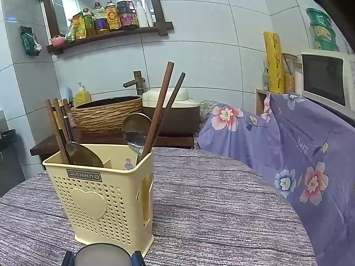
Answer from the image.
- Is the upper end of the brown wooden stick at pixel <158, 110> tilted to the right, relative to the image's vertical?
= yes
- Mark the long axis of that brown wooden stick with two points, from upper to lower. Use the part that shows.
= <171, 61> and <144, 159>
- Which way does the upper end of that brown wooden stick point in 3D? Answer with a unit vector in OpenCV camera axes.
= x=0.32, y=-0.94, z=-0.08
